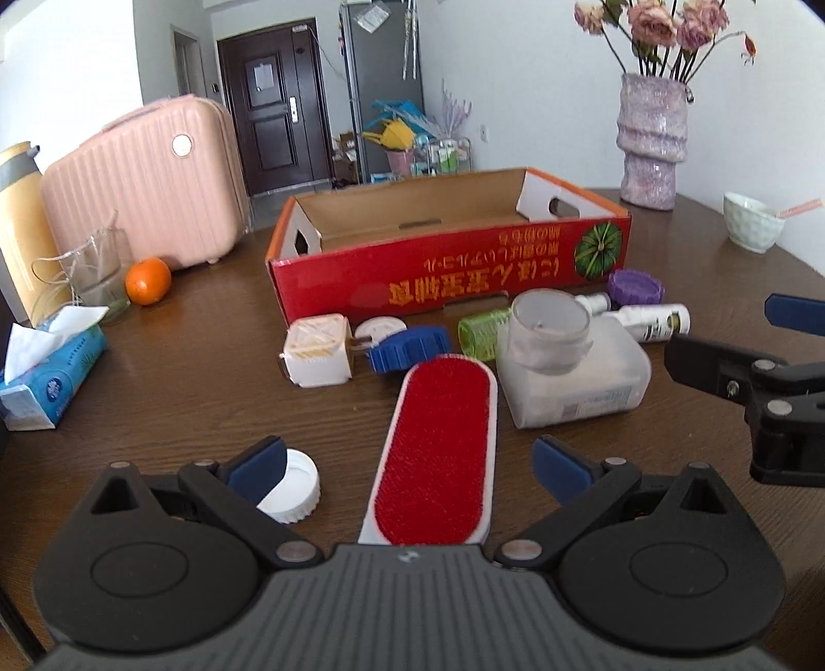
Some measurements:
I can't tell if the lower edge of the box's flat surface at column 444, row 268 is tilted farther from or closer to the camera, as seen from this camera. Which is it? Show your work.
Normal (right, down, forward): (0.21, 0.59, -0.78)
Result: Farther from the camera
